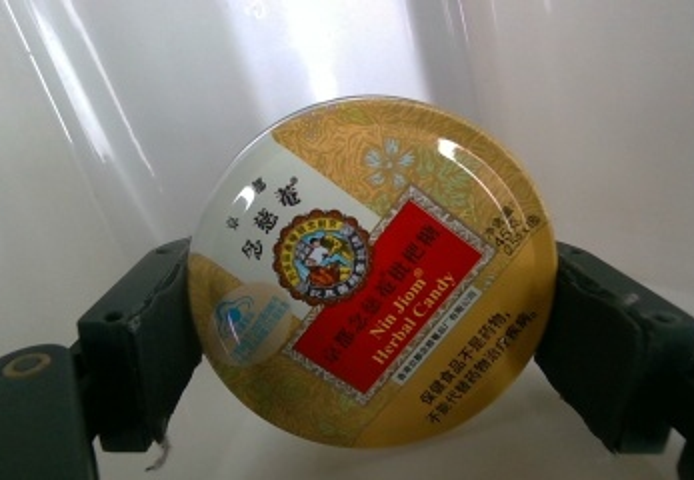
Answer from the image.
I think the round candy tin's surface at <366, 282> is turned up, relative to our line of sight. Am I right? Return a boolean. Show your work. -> Normal (right, down, forward): [0.06, 0.27, -0.96]
Result: false
